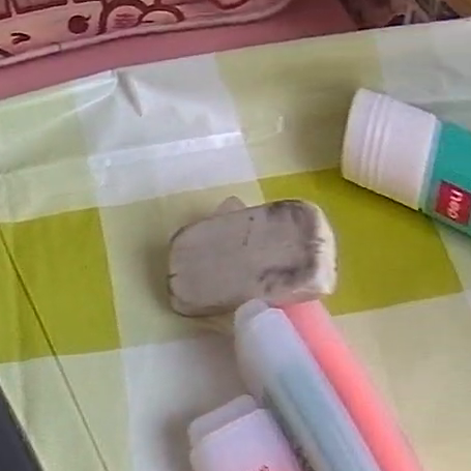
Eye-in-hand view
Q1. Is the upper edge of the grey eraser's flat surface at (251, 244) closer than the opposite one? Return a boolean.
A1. false

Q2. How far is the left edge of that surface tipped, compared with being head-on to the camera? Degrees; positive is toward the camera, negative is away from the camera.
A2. -28

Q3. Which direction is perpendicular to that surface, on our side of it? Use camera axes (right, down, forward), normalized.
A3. x=-0.48, y=-0.20, z=-0.86

